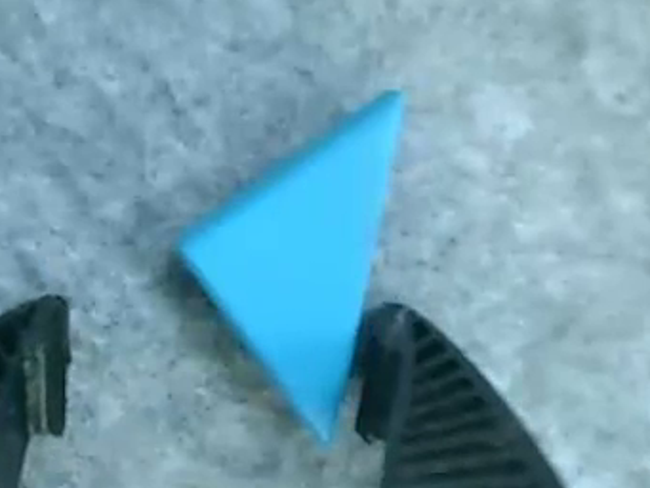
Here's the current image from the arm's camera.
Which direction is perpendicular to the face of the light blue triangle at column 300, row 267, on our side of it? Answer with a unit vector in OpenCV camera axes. x=0.26, y=0.22, z=-0.94
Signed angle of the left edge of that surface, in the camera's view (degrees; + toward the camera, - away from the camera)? 14
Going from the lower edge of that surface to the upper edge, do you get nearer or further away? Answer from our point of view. Nearer
